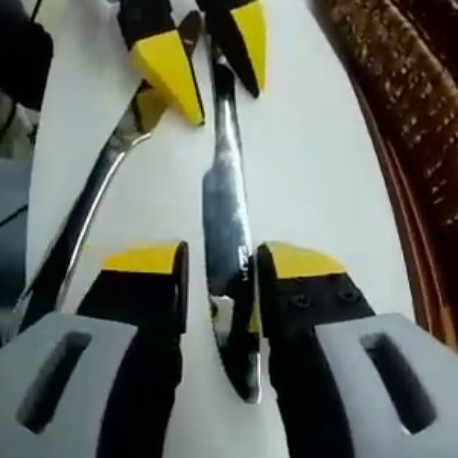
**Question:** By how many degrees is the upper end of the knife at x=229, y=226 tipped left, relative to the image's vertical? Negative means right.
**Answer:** 2

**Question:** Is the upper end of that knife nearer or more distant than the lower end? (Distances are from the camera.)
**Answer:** more distant

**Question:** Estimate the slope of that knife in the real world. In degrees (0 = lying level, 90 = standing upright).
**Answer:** 2°

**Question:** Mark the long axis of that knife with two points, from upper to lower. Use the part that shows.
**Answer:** x=221, y=44 and x=236, y=403

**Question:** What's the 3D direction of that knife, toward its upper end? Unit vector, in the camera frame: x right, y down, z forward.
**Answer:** x=-0.04, y=-0.95, z=0.30

